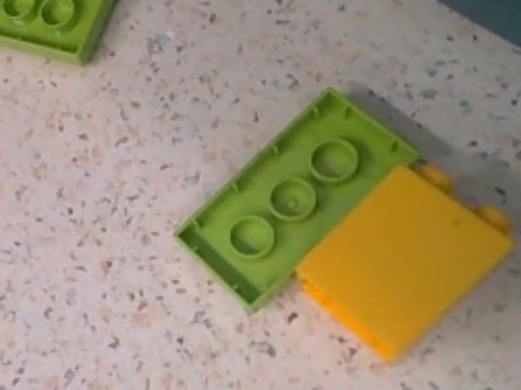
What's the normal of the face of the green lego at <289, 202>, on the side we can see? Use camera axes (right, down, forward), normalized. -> [-0.07, -0.27, -0.96]
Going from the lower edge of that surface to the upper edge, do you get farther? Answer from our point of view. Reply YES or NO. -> YES
